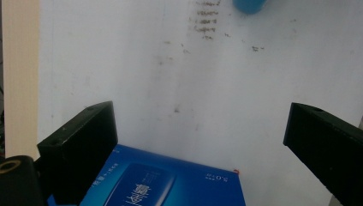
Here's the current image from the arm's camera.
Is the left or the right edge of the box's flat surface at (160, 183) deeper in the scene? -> The right edge.
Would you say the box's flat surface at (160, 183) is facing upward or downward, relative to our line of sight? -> Upward.
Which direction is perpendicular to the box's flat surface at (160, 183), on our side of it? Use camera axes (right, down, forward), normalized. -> (0.17, -0.96, -0.20)
